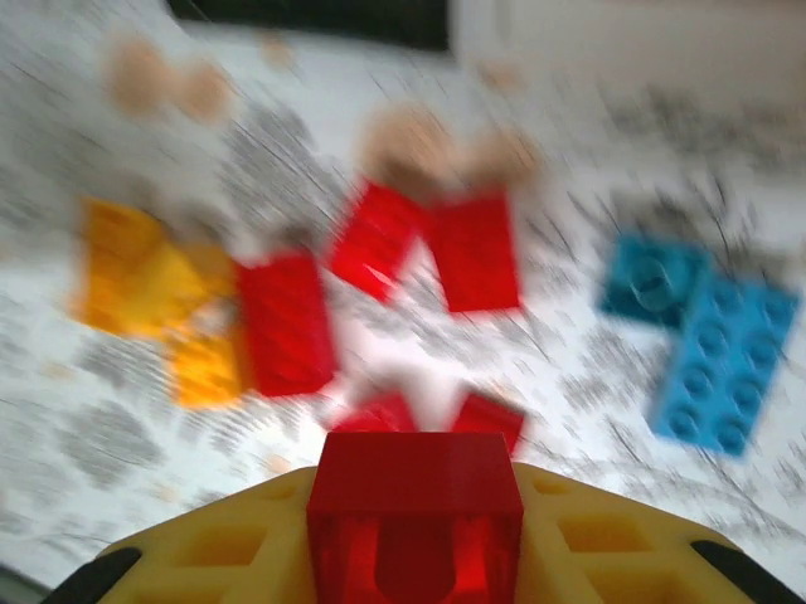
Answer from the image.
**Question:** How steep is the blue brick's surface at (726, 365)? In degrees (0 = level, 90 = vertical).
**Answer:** 1°

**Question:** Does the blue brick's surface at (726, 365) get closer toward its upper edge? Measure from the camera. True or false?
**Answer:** true

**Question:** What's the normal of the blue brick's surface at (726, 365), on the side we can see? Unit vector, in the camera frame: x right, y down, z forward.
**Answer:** x=-0.30, y=0.15, z=-0.94

